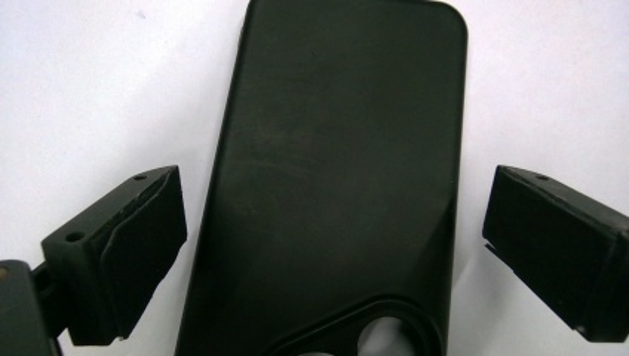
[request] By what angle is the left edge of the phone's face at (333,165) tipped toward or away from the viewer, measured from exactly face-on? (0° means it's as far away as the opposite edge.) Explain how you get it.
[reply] Normal (right, down, forward): [0.01, -0.18, -0.98]
Result: Toward the viewer by 4 degrees.
